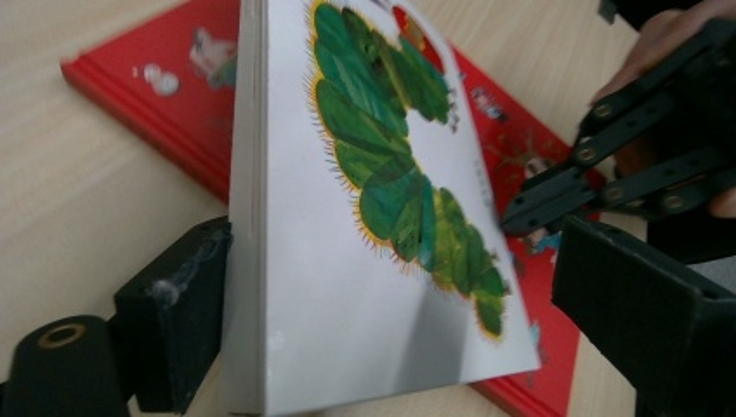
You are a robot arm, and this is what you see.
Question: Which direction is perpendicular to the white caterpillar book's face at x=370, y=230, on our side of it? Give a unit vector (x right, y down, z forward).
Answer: (0.70, -0.36, -0.62)

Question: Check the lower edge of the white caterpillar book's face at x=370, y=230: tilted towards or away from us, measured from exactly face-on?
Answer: towards us

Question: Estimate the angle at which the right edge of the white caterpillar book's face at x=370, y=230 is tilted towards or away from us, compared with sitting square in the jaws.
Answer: away from us by 44 degrees

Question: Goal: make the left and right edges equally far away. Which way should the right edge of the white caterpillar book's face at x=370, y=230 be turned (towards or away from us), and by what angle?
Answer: turn it towards us by 48 degrees

